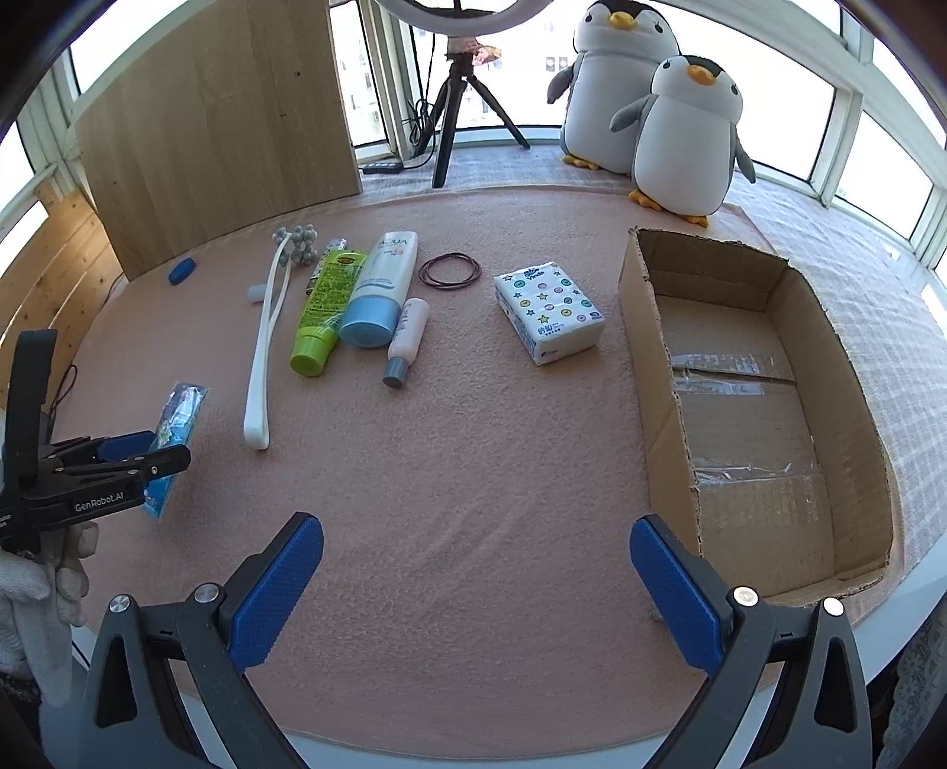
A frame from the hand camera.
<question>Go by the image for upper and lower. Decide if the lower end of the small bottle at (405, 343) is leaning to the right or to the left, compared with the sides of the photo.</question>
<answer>To the left</answer>
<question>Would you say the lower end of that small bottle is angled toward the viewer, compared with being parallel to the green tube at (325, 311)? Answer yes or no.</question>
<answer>No</answer>
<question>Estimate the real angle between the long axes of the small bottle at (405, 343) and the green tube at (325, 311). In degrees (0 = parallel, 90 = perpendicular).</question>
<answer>18 deg</answer>
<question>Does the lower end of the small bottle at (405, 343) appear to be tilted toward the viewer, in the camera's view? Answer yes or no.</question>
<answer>Yes</answer>
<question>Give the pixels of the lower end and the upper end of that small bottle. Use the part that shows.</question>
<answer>(391, 388) and (420, 299)</answer>
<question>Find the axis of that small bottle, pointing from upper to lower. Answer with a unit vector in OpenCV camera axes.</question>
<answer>(-0.18, 0.88, -0.45)</answer>
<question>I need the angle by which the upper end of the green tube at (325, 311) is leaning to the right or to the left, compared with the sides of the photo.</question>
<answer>18 deg to the right</answer>
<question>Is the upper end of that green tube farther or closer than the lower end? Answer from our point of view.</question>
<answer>Farther</answer>
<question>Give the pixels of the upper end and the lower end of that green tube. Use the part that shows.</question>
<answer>(348, 246) and (305, 377)</answer>
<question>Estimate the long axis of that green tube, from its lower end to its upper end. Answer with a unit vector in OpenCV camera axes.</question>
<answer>(-0.07, -0.78, 0.62)</answer>
